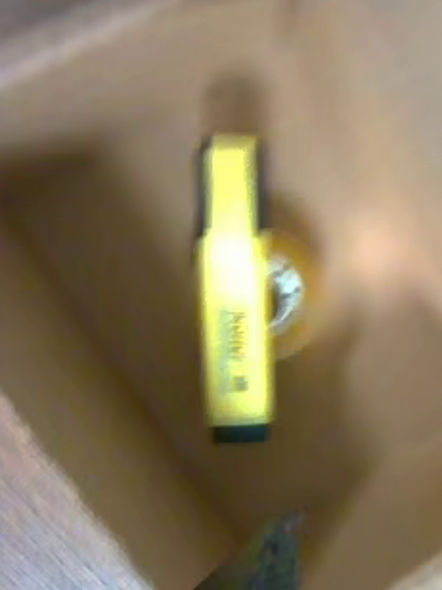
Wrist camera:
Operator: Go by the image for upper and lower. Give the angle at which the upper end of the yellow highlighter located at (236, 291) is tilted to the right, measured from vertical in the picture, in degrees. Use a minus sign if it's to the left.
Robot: -2
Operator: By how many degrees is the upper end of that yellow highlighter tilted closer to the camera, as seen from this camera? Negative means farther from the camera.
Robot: 7
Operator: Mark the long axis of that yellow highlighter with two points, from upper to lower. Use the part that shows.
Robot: (230, 135) and (241, 443)
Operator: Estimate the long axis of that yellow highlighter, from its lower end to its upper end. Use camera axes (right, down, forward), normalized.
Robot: (-0.03, -0.99, -0.12)
